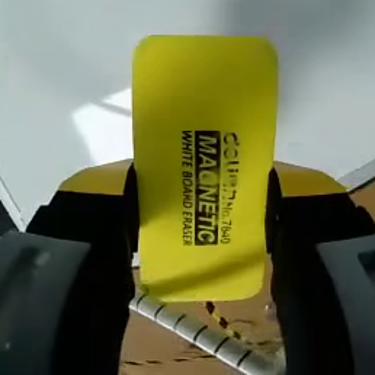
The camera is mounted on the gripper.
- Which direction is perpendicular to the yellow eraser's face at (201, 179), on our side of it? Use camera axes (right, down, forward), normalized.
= (-0.01, 0.40, -0.92)
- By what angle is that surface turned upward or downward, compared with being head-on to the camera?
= down by 22 deg
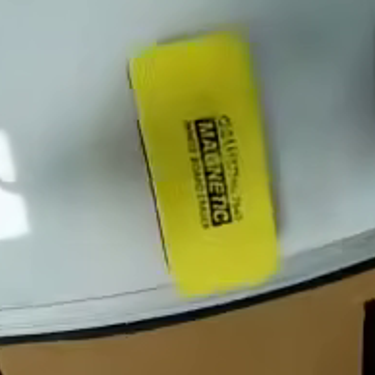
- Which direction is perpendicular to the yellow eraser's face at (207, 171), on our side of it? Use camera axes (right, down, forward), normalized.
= (0.12, 0.23, -0.97)
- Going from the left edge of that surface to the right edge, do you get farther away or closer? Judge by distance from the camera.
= farther away
